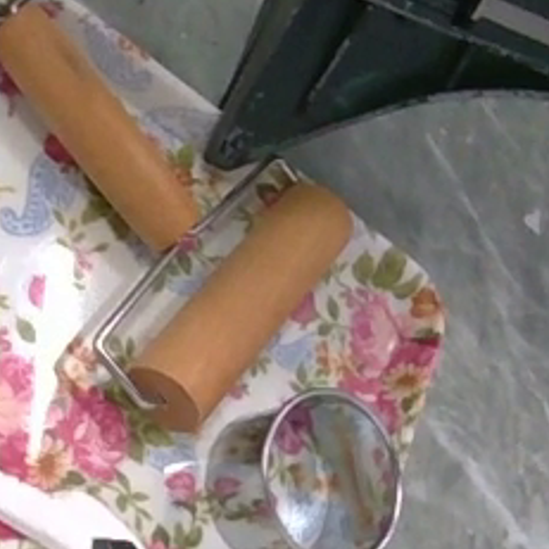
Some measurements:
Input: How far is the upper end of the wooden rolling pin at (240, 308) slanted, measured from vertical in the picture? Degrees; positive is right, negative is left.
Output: 39
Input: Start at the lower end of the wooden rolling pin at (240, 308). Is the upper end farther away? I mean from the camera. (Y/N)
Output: Y
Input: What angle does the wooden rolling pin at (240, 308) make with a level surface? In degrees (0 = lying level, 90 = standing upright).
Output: 2 deg
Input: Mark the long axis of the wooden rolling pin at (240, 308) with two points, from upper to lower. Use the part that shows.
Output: (333, 193) and (152, 416)
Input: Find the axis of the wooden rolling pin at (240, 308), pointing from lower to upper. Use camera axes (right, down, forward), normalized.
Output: x=0.47, y=-0.59, z=0.65
